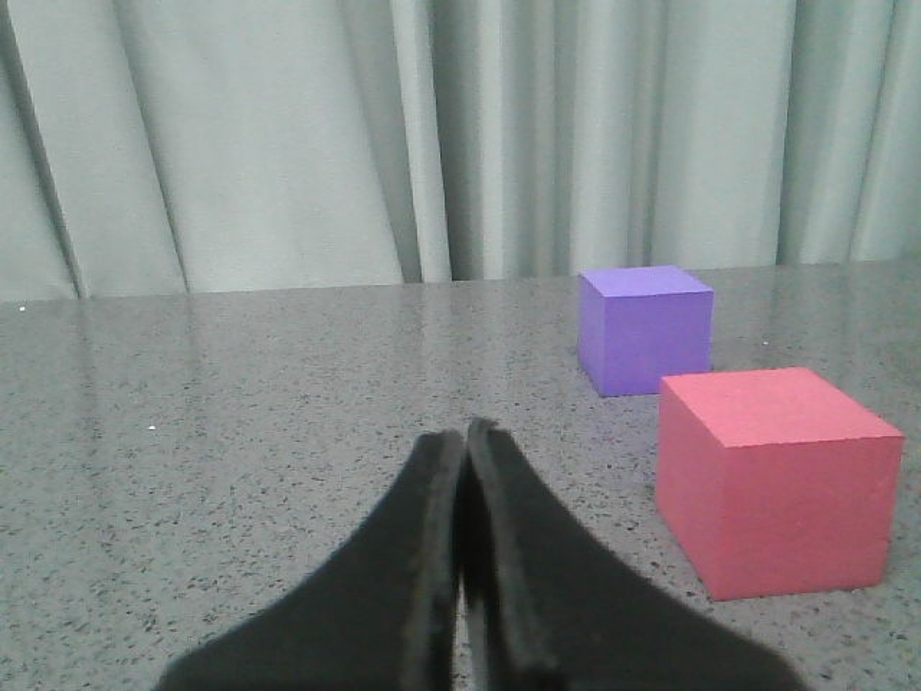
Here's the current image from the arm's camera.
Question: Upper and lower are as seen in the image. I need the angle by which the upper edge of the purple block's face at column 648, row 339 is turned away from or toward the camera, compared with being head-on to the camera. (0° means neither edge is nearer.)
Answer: Toward the camera by 20 degrees.

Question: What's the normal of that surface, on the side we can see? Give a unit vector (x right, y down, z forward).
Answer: x=0.07, y=0.34, z=-0.94

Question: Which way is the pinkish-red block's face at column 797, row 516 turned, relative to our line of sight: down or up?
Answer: Down.

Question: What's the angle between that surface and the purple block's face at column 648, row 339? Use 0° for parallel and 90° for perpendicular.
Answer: 1 degree.

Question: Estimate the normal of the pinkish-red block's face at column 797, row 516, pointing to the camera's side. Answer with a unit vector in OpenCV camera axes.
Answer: x=0.04, y=0.35, z=-0.94

